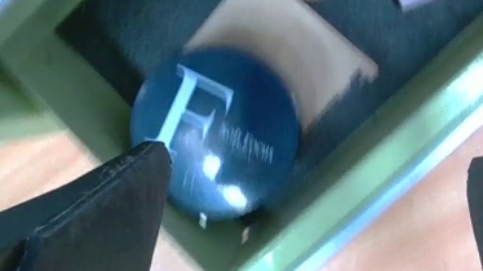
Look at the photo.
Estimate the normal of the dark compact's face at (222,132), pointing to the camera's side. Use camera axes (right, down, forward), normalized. [-0.15, 0.14, -0.98]
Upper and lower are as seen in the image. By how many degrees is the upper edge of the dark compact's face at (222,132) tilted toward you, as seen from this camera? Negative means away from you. 8
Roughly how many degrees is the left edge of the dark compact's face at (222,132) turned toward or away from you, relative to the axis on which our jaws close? 0 degrees
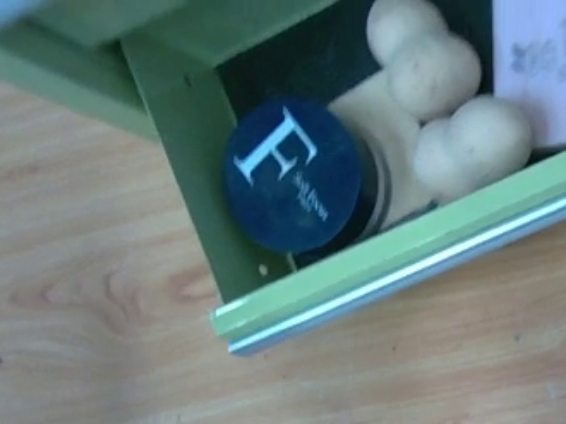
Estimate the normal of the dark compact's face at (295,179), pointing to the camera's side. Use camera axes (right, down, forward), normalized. [-0.57, -0.13, -0.81]
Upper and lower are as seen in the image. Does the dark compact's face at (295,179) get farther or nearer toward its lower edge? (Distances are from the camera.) nearer
